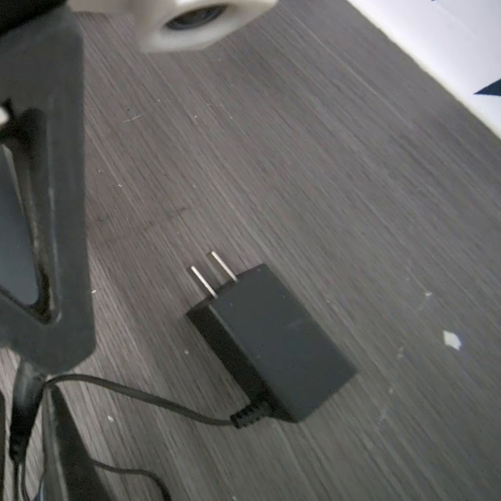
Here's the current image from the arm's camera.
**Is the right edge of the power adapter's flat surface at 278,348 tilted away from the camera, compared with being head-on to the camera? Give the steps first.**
Normal (right, down, forward): (0.50, -0.31, -0.81)
Result: yes

